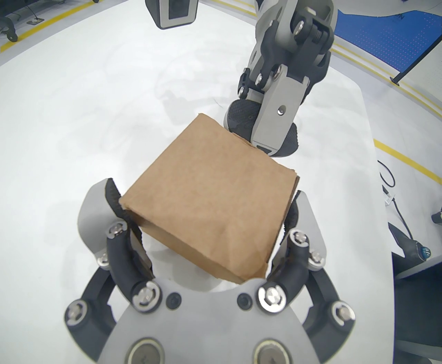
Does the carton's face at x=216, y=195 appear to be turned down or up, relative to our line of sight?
Up.
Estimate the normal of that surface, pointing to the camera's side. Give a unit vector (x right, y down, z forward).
x=0.30, y=-0.47, z=-0.83
